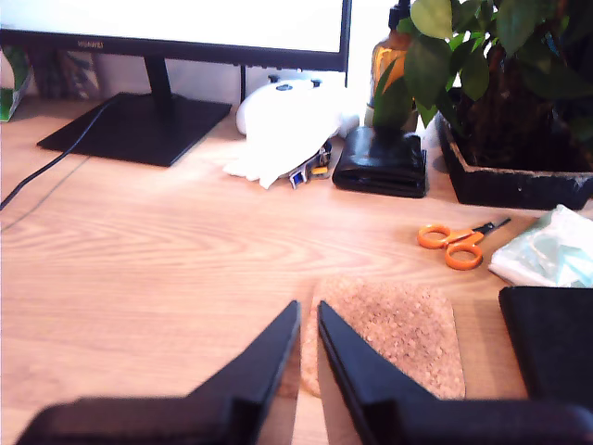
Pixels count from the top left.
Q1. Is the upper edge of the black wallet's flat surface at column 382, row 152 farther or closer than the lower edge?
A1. farther

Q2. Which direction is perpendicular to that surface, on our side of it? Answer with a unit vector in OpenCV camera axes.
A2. (0.01, -0.78, -0.62)

